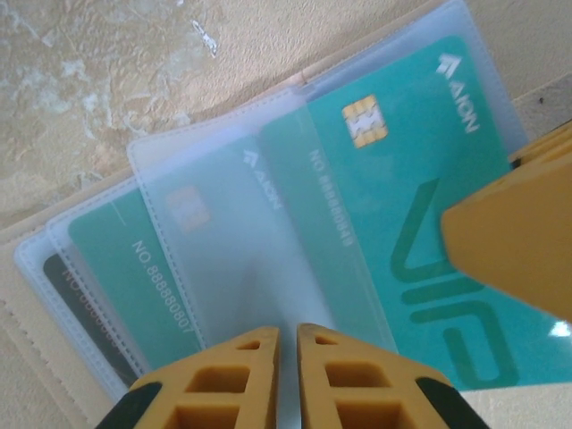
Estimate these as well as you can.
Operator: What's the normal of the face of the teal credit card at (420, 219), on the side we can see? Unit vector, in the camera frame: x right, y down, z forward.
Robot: x=-0.18, y=0.07, z=-0.98
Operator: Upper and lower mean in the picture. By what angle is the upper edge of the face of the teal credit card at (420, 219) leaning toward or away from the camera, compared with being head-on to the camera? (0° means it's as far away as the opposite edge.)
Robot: 5 degrees toward
